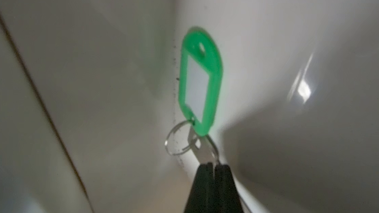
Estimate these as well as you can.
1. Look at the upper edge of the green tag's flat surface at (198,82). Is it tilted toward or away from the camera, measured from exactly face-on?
toward the camera
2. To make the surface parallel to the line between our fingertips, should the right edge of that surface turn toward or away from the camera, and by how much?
turn it away from the camera by 42 deg
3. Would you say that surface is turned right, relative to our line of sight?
no
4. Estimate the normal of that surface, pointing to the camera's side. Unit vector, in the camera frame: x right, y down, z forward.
[-0.76, 0.45, -0.47]
